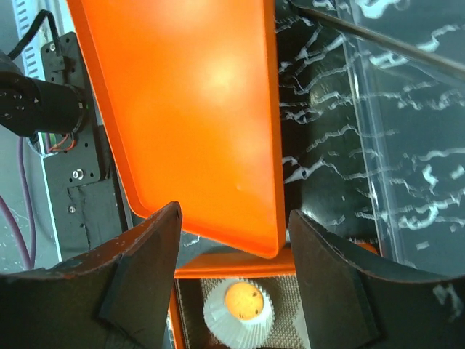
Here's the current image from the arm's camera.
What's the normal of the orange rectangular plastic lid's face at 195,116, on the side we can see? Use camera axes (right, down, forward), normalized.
x=-0.56, y=0.32, z=-0.76
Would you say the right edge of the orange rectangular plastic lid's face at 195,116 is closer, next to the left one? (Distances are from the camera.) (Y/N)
Y
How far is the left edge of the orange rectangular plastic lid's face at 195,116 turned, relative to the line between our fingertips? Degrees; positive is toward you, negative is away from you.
-33
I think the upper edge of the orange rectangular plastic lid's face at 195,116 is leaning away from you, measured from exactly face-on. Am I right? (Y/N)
N
